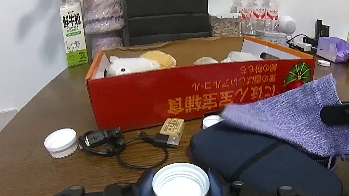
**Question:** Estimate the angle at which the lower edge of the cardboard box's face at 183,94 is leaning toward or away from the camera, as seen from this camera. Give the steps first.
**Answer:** Normal (right, down, forward): [0.24, 0.40, -0.88]
Result: Away from the camera by 24°

